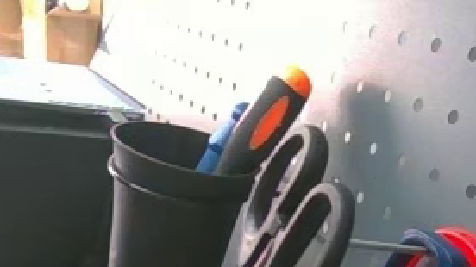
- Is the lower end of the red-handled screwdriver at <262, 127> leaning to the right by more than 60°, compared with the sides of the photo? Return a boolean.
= false
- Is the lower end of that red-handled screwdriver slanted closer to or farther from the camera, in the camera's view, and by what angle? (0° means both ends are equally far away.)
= farther by 2°
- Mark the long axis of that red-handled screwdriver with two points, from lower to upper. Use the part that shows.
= <222, 178> and <304, 73>
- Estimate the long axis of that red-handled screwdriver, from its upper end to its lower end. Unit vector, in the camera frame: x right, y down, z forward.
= x=-0.63, y=0.77, z=0.05
